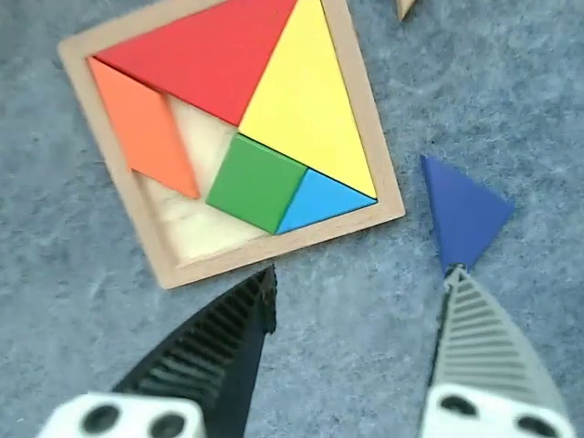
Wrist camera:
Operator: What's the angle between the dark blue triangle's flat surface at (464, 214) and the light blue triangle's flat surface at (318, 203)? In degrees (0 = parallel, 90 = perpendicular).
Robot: 3 degrees
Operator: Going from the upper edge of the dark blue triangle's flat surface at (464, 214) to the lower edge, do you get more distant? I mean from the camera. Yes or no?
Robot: Yes
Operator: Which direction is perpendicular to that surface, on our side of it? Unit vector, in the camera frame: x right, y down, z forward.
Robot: (-0.08, 0.24, -0.97)
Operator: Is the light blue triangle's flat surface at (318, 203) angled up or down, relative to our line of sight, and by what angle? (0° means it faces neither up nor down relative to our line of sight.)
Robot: 14 degrees down
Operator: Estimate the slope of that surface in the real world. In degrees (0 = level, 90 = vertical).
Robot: 2 degrees
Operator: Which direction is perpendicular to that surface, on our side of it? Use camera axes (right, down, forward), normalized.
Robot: (-0.05, 0.28, -0.96)
